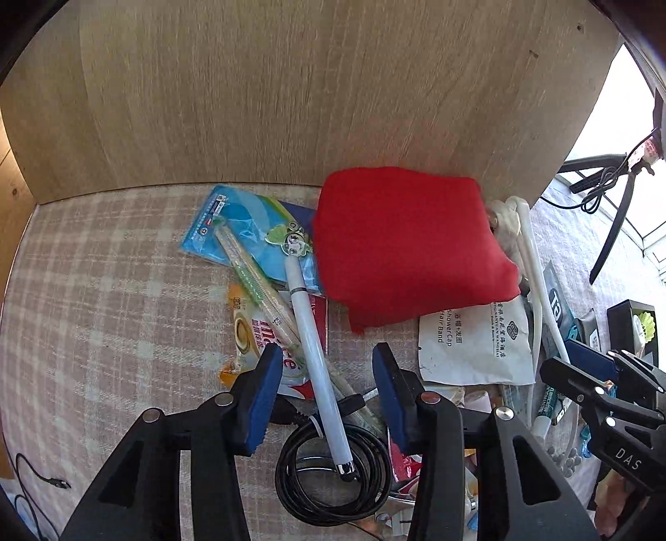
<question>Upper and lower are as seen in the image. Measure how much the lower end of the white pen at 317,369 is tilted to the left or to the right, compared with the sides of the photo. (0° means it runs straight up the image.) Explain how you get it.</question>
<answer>Ends: lower 350,480; upper 289,254
Result: 15° right.</answer>
